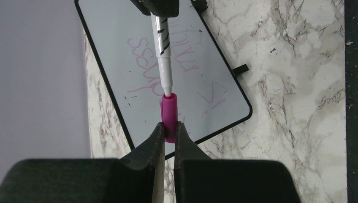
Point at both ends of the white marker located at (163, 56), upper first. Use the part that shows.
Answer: (158, 13) and (168, 96)
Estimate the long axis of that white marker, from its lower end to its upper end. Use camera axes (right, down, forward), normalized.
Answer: x=-0.08, y=-0.90, z=-0.43
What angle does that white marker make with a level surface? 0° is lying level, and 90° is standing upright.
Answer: 20°.
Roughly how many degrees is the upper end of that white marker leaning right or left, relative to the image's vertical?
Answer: Left by 7°.
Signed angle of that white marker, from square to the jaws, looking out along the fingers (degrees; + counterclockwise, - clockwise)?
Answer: 5
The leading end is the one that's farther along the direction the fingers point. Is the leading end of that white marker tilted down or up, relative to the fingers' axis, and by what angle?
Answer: Up by 66°.
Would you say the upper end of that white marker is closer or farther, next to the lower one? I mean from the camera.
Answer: Closer.
